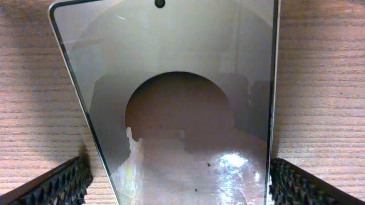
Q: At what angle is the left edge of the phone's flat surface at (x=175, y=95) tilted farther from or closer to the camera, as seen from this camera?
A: farther from the camera by 3°
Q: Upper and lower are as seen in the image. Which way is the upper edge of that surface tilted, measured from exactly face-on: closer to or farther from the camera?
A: closer to the camera
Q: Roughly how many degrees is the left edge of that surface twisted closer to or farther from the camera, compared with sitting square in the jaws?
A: 0°
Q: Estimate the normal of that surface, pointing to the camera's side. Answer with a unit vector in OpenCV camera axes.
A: x=-0.02, y=0.41, z=-0.91
